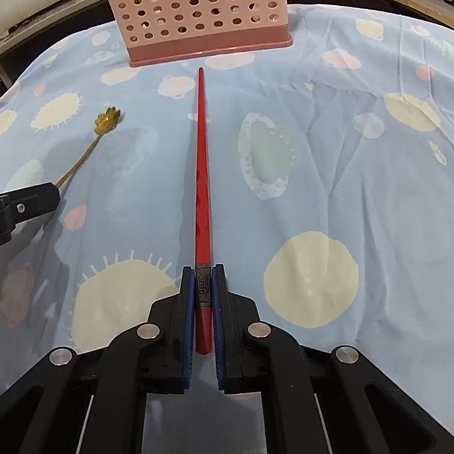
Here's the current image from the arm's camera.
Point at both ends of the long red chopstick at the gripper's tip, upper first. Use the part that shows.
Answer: (201, 67) and (204, 354)
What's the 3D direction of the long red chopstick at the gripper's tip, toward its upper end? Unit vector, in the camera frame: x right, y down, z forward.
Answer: x=-0.06, y=-0.82, z=0.57
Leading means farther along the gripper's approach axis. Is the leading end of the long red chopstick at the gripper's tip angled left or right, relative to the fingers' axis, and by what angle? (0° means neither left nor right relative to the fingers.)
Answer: left by 1 degree
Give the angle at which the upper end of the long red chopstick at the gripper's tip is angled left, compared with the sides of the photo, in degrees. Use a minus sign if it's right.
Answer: 1
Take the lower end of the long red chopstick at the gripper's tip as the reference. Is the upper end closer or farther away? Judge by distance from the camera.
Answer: farther away
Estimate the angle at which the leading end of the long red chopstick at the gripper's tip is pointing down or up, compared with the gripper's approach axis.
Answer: up by 36 degrees
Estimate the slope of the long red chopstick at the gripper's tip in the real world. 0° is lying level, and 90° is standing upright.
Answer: 4 degrees
